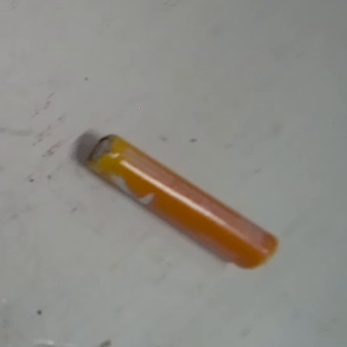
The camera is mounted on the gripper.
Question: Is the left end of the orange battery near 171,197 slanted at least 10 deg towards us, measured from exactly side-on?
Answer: yes

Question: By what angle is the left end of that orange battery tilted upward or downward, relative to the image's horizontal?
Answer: up by 33 deg

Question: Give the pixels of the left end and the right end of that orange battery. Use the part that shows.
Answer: 94,146 and 267,260

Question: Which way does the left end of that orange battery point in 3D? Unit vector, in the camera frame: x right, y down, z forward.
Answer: x=-0.72, y=-0.57, z=-0.39

